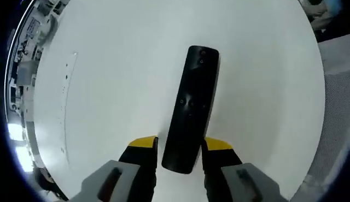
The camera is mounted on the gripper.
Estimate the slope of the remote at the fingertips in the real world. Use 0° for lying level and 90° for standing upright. 10 deg
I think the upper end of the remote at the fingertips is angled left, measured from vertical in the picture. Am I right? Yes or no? no
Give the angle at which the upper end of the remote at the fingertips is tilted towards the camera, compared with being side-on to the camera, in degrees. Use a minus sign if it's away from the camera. -9
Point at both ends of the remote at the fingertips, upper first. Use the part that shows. (204, 46) and (175, 172)
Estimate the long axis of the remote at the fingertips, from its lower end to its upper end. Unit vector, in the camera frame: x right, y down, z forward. (0.25, -0.96, 0.16)
